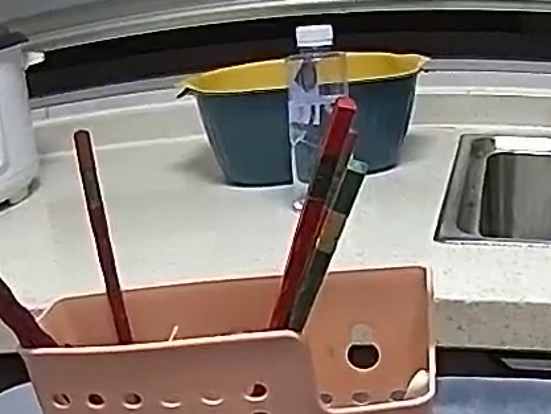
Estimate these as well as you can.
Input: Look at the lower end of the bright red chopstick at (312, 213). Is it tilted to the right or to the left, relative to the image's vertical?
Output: left
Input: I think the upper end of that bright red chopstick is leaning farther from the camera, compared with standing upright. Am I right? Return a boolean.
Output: false
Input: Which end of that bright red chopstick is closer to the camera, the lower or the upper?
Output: upper
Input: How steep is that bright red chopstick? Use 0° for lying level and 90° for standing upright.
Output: 67 degrees
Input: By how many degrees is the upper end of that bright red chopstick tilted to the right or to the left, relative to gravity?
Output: 22 degrees right
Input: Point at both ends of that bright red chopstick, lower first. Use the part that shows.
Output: (275, 330) and (352, 97)
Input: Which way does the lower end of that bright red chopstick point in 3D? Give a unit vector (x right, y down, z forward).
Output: [-0.25, 0.88, 0.40]
